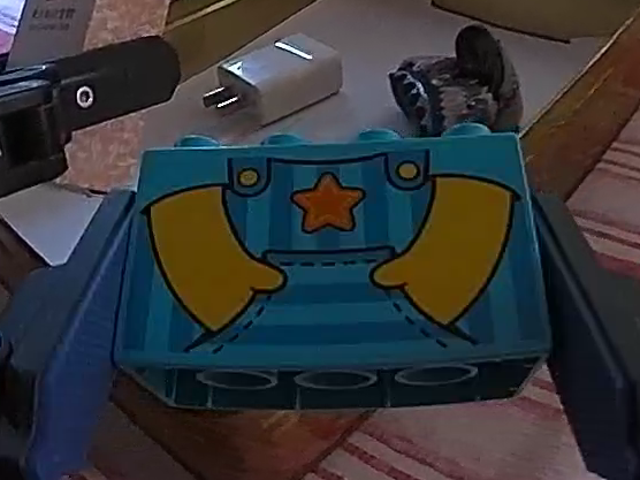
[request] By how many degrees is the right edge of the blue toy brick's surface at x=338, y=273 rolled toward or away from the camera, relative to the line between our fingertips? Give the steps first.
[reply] Normal (right, down, forward): [-0.09, -0.37, -0.93]
Line between the fingertips: [1.00, 0.00, -0.01]
Result: 5 degrees toward
